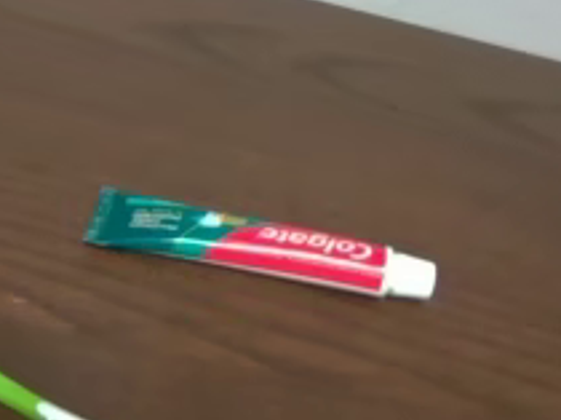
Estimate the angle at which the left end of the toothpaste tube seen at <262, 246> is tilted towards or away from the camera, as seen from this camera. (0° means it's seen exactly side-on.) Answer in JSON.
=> {"direction": "towards", "degrees": 4}
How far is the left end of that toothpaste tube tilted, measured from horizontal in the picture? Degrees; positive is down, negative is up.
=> -11
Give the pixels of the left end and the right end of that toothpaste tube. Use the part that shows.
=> <90, 213> and <435, 279>
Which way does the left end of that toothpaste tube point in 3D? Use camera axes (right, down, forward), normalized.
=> x=-0.98, y=-0.19, z=-0.07
